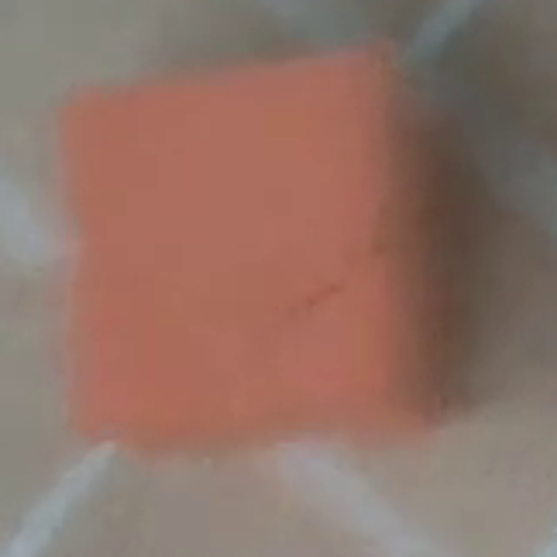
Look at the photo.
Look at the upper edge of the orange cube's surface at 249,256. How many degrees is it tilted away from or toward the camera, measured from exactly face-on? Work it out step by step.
Normal (right, down, forward): (-0.20, -0.09, -0.98)
Result: Away from the camera by 6°.
